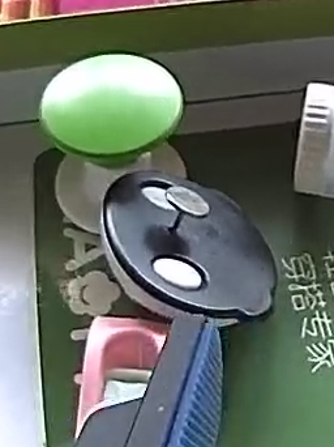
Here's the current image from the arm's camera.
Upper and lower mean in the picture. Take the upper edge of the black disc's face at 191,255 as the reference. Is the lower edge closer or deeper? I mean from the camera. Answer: Closer
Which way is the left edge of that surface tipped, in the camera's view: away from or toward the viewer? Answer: Toward
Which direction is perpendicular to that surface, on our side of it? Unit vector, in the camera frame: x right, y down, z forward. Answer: (0.37, -0.74, -0.56)
